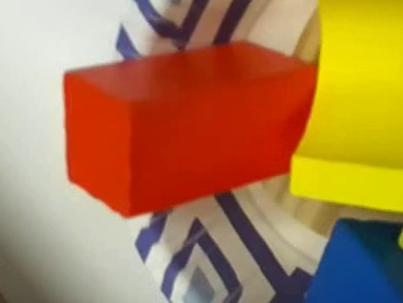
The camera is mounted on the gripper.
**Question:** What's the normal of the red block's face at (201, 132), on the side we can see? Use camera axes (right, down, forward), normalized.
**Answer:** [0.55, 0.38, -0.75]

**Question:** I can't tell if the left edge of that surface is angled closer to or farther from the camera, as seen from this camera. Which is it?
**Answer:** Closer.

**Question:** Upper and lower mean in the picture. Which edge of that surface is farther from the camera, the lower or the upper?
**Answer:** Lower.

